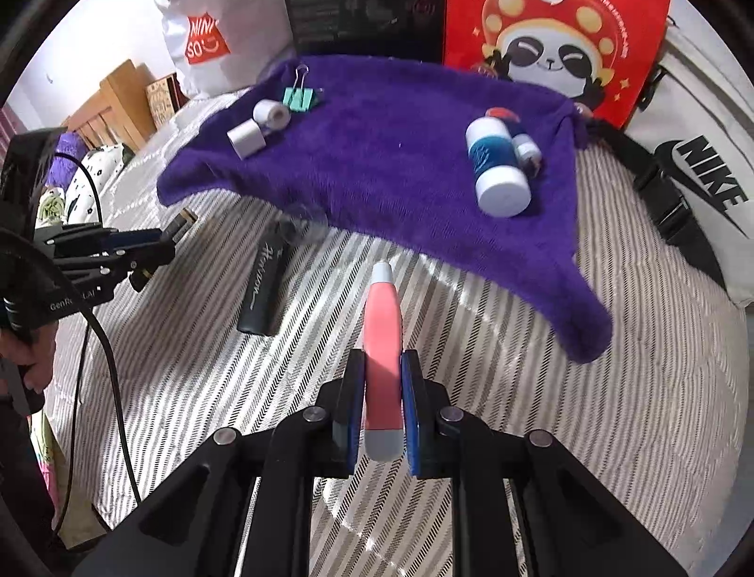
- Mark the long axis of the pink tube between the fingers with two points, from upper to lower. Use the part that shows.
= (382, 262) and (384, 461)
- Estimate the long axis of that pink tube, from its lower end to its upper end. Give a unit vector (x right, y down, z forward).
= (0.00, -0.90, 0.44)
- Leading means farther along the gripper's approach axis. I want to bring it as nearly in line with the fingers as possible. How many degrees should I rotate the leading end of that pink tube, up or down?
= turn it down by 48 degrees
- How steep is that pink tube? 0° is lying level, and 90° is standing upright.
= 1 degree
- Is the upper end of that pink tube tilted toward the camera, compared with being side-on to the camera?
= no
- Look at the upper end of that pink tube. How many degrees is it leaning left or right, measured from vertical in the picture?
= left by 1 degree
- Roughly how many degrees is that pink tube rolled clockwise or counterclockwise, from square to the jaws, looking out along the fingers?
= counterclockwise by 1 degree
